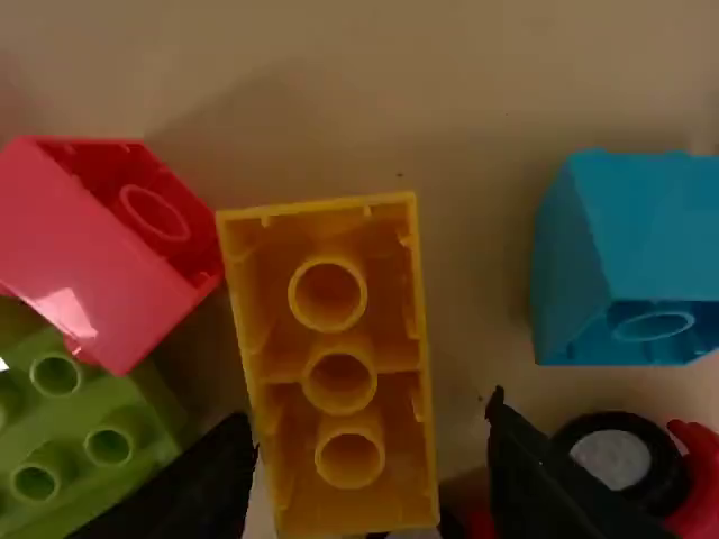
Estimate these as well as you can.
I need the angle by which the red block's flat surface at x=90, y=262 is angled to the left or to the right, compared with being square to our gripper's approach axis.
right by 4 degrees
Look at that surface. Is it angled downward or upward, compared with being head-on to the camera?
down
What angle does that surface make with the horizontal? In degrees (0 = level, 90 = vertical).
7 degrees
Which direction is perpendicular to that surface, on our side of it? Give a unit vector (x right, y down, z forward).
x=0.04, y=0.14, z=-0.99
